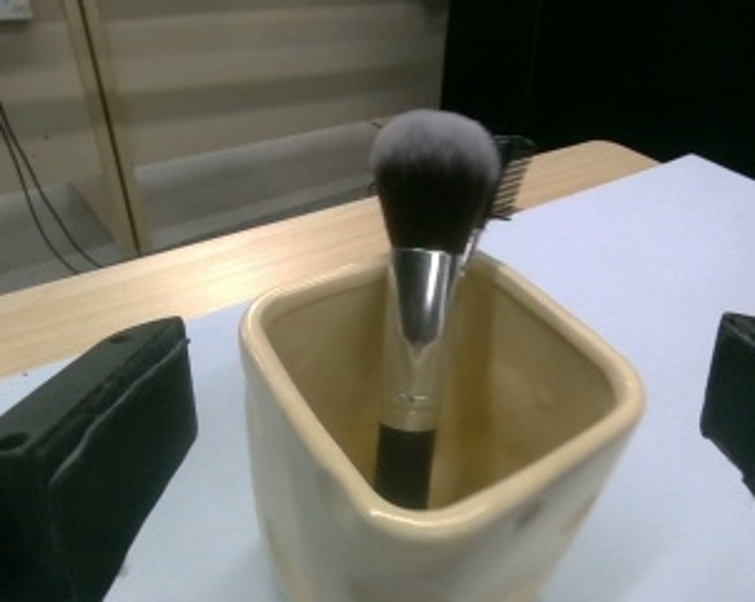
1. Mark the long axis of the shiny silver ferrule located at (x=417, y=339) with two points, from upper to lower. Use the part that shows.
(x=423, y=250) and (x=411, y=431)
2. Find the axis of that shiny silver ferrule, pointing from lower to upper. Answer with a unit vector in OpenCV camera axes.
x=0.06, y=-0.99, z=-0.11
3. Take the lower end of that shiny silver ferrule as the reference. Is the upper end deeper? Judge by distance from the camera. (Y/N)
N
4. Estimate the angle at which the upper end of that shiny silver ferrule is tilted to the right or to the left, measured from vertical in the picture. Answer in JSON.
{"direction": "right", "degrees": 4}
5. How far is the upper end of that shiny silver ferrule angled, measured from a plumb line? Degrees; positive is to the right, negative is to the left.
-6
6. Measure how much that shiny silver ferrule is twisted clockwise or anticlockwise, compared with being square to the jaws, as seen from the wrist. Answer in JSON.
{"direction": "clockwise", "degrees": 4}
